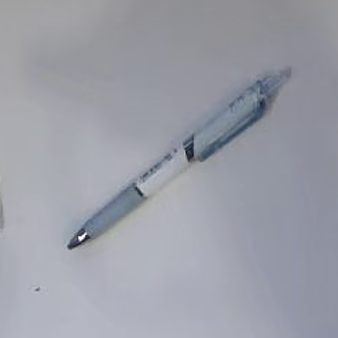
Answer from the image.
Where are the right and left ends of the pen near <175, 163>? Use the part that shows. <293, 73> and <67, 246>
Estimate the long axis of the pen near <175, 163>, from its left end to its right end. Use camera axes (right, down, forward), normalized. (0.78, -0.59, -0.18)
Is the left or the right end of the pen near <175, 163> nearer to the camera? The right end
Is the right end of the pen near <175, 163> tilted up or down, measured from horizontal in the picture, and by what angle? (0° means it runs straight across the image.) 38 degrees up
